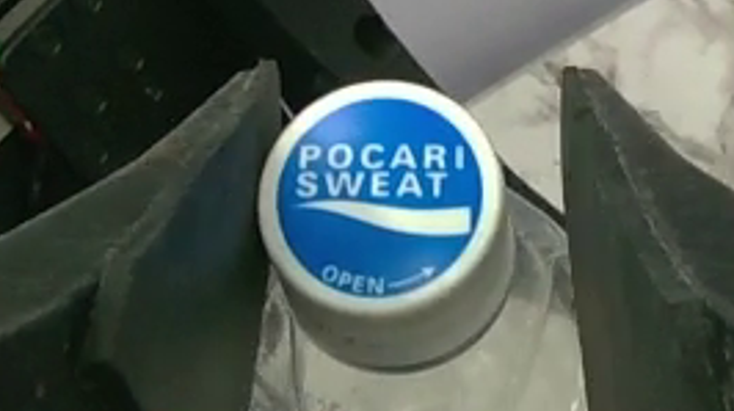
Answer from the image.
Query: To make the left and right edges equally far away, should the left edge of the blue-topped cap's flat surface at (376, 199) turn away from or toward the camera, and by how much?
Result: Turn it 6 degrees toward the camera
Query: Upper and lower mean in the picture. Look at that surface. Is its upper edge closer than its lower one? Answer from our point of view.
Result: No
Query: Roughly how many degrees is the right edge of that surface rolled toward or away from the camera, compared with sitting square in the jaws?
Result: 0 degrees
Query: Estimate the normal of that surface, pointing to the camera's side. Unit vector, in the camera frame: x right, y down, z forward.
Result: [-0.10, -0.30, -0.95]
